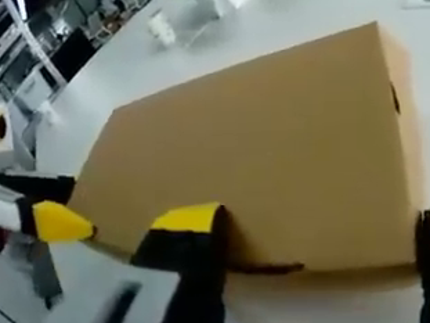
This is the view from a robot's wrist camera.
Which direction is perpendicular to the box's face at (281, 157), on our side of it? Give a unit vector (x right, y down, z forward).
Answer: (-0.59, -0.53, -0.61)
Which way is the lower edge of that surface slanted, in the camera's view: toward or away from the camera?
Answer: Toward
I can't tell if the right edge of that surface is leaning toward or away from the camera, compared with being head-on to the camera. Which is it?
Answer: Toward
